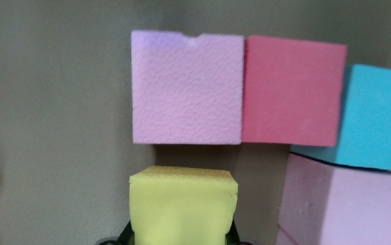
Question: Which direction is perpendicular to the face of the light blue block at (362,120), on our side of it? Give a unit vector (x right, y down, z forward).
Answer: (0.10, -0.02, -1.00)

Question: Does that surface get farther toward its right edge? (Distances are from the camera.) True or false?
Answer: true

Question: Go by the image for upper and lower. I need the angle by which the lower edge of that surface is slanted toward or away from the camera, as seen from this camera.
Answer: 1° toward

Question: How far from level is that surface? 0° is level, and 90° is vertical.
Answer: 2°

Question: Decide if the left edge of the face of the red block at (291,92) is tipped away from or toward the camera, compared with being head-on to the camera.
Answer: toward

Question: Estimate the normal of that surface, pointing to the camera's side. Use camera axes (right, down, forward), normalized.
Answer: (0.09, 0.01, -1.00)

